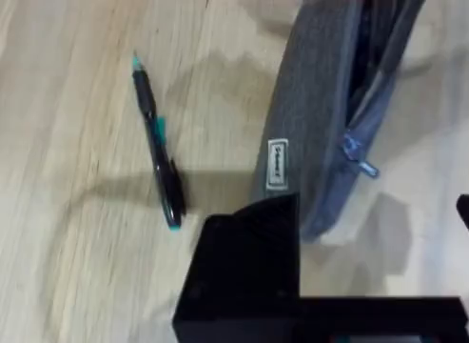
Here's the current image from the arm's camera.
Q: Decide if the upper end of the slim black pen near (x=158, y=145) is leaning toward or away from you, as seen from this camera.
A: Away
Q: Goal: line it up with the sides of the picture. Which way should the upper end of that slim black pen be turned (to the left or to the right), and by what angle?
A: Turn it right by 15 deg
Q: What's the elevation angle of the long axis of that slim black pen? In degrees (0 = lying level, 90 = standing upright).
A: 0 deg
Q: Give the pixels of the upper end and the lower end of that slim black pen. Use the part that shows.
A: (x=134, y=55) and (x=179, y=228)
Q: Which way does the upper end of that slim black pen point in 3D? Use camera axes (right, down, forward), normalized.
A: [-0.25, -0.97, 0.07]
